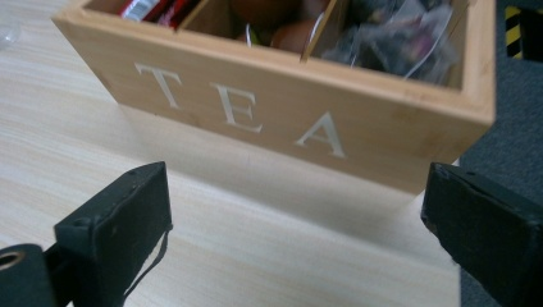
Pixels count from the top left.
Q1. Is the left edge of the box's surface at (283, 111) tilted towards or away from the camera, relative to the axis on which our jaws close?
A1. Away from the camera

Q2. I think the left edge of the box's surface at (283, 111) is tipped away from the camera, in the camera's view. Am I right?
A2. Yes

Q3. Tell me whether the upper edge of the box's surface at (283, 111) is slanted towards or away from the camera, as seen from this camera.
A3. Towards the camera

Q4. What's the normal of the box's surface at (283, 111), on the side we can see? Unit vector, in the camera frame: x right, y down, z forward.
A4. [-0.37, 0.80, -0.47]

